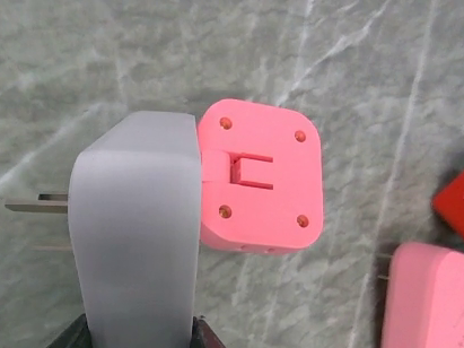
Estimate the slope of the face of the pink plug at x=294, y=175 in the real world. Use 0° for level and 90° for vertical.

20°

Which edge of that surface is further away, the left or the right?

Right

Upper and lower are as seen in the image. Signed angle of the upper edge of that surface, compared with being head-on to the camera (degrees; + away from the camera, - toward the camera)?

26

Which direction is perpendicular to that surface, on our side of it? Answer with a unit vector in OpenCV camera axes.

(0.40, -0.38, -0.83)

